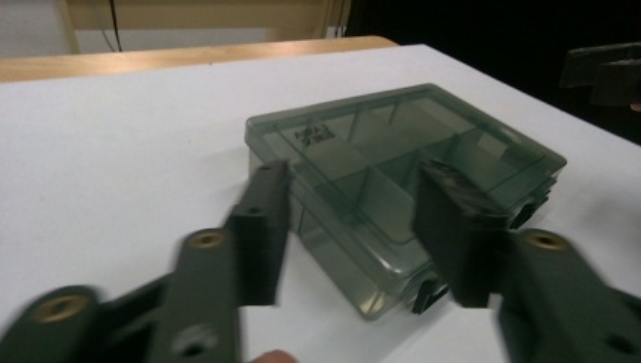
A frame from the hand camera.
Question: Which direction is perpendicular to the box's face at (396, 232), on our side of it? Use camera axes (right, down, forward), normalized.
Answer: x=0.18, y=-0.77, z=-0.61

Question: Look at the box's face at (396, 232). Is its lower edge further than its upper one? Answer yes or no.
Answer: no

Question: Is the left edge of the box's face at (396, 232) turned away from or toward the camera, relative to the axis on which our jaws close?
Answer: toward

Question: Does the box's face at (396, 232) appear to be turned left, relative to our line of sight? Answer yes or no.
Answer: no

